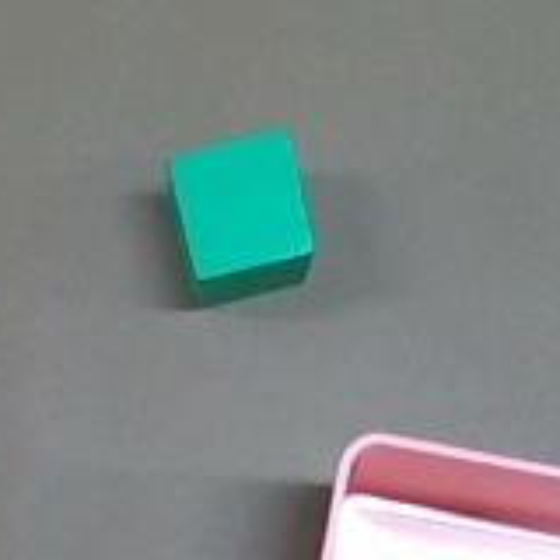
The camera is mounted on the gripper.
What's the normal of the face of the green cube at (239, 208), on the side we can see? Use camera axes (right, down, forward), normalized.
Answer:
[-0.02, -0.16, -0.99]
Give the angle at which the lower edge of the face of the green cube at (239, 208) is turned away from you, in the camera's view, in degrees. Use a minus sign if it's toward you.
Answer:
-12
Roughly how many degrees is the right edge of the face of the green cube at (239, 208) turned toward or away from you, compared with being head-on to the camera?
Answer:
3 degrees toward.
